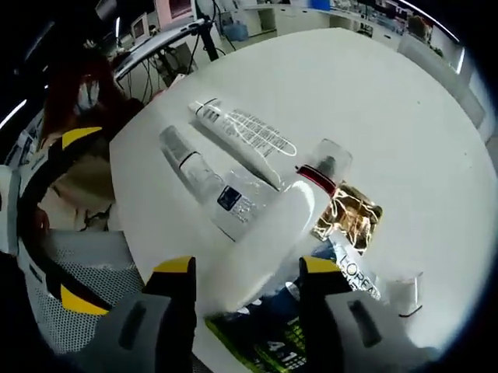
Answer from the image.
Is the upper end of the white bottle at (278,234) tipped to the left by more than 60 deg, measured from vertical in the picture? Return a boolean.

false

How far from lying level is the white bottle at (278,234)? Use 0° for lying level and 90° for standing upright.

1 deg

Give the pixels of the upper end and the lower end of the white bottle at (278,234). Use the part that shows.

(338,146) and (206,311)

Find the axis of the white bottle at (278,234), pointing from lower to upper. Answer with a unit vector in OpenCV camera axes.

[0.64, -0.75, 0.19]

